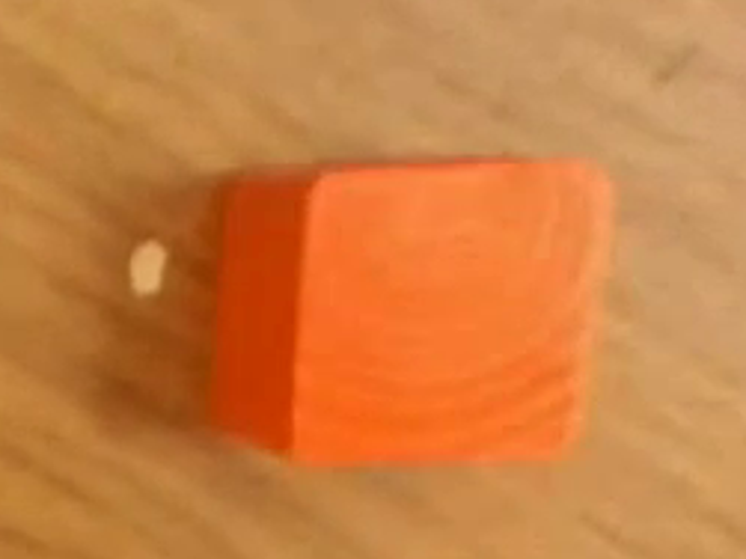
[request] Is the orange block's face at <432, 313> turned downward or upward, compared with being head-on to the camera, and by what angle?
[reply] 5° downward
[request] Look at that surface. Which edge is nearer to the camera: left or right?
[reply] The left edge
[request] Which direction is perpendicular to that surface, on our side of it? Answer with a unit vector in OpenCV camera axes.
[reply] x=0.28, y=0.07, z=-0.96
